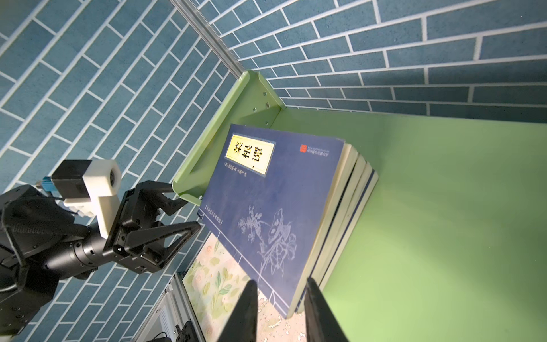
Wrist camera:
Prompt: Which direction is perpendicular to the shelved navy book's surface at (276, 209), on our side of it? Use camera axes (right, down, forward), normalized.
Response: x=-0.69, y=-0.26, z=-0.68

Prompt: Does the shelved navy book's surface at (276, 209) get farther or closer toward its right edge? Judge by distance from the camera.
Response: Closer

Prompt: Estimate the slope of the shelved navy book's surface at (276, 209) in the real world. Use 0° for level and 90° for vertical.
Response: 14°

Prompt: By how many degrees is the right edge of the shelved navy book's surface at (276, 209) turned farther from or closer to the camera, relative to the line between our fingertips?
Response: Closer to the camera by 43°

